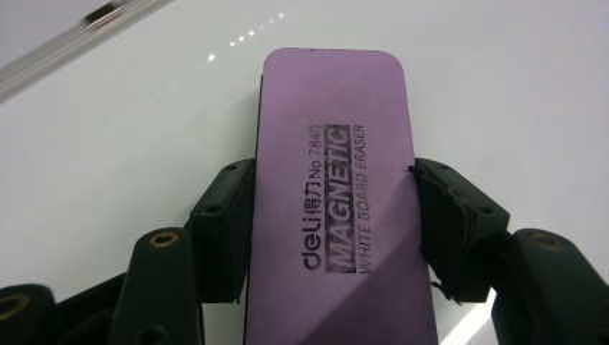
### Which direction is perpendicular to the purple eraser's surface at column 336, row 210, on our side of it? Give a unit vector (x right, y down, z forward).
(0.05, -0.36, -0.93)

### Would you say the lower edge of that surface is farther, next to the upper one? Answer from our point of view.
No

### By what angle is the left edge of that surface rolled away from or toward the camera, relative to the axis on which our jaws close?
3 degrees toward

